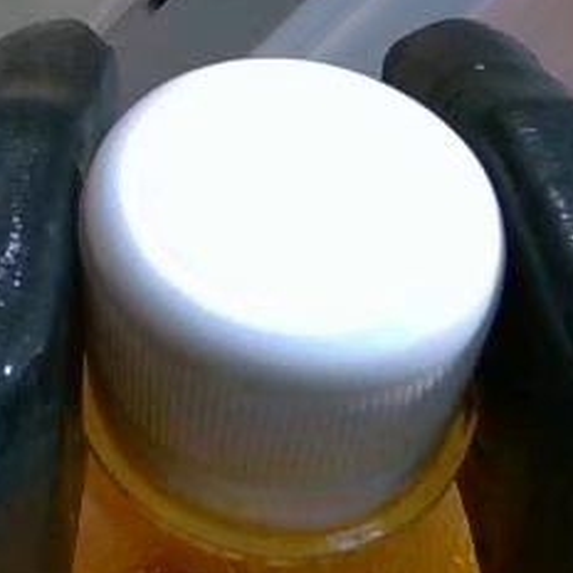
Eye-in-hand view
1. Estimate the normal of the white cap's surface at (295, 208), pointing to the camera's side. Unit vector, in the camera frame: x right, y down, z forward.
[0.12, -0.52, -0.84]
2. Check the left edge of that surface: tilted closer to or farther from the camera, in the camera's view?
closer to the camera
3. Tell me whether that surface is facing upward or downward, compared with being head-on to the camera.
upward
